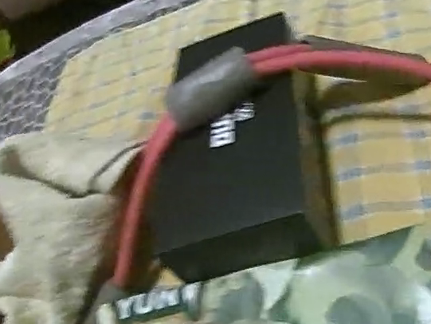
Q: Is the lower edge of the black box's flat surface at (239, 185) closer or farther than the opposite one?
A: closer
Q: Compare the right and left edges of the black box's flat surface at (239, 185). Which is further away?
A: left
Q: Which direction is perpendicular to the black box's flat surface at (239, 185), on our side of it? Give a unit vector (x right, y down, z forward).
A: [-0.43, -0.57, -0.70]
